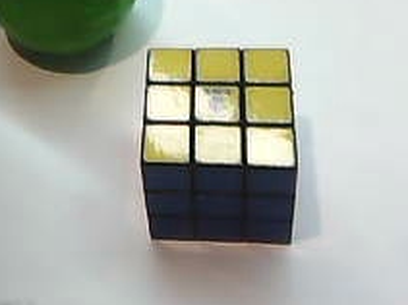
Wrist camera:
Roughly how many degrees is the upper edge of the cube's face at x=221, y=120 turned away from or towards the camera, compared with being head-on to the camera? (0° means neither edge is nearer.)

35° away from the camera

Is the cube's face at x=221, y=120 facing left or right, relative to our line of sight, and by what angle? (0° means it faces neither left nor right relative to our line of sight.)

1° right

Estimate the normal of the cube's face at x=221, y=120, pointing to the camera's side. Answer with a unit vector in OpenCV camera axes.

[0.00, -0.54, -0.84]

